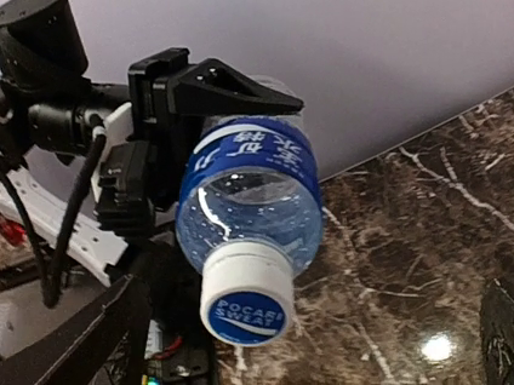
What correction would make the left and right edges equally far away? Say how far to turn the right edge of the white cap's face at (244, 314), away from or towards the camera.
Turn it away from the camera by 2°
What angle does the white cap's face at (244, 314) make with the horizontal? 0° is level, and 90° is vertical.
76°
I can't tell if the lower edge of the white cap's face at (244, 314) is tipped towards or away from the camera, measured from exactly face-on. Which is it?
Away
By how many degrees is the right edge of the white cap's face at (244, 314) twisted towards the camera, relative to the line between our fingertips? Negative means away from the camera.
-7
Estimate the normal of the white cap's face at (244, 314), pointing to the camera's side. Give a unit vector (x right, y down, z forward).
x=0.00, y=0.46, z=-0.89
